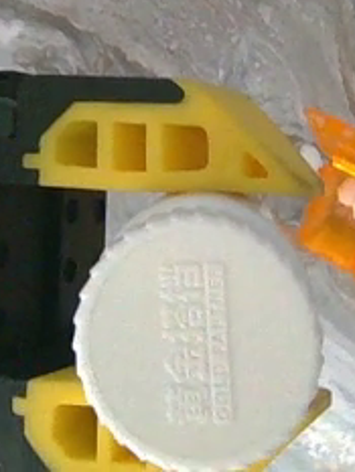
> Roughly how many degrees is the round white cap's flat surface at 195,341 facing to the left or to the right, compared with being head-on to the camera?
left by 1°
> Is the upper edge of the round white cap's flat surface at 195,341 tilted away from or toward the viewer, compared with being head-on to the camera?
toward
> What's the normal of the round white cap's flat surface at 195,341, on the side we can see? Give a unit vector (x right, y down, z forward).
x=-0.03, y=0.10, z=-0.99
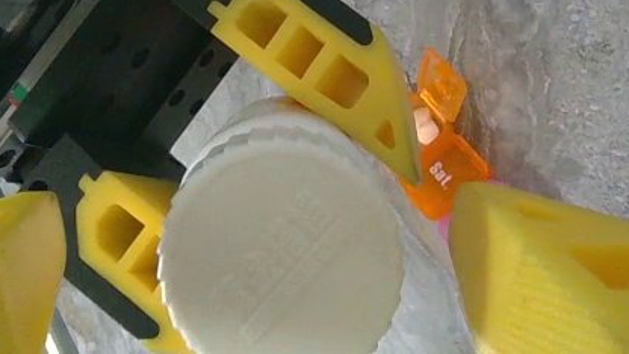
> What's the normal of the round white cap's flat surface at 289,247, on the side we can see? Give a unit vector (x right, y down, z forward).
x=0.03, y=0.20, z=-0.98
